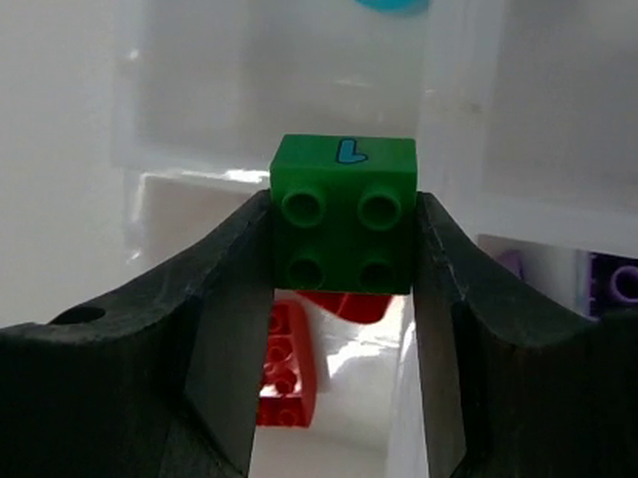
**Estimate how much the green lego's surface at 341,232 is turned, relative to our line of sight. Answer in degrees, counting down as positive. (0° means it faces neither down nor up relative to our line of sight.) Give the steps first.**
Normal (right, down, forward): x=-0.12, y=0.46, z=-0.88
Result: 27

